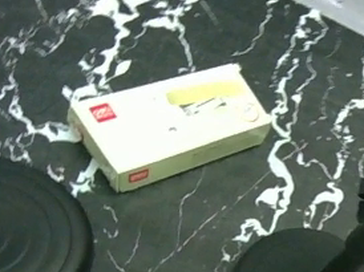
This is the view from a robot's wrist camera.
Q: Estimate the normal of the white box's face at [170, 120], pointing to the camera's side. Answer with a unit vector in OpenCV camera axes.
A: [0.10, -0.50, -0.86]
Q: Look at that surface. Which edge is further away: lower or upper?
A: Upper
